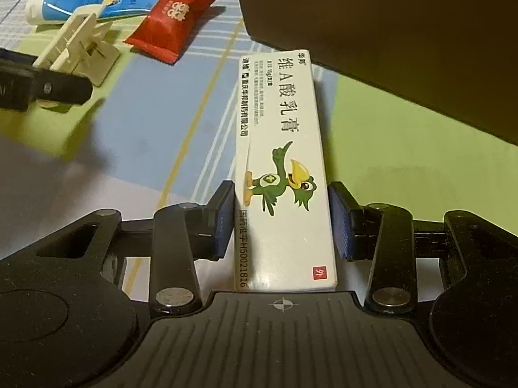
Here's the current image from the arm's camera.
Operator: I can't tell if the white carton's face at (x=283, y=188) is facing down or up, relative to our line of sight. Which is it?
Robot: up
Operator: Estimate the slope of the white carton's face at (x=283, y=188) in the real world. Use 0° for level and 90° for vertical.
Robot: 1 deg
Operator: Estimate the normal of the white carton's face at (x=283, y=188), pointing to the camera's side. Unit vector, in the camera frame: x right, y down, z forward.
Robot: [-0.14, -0.39, -0.91]
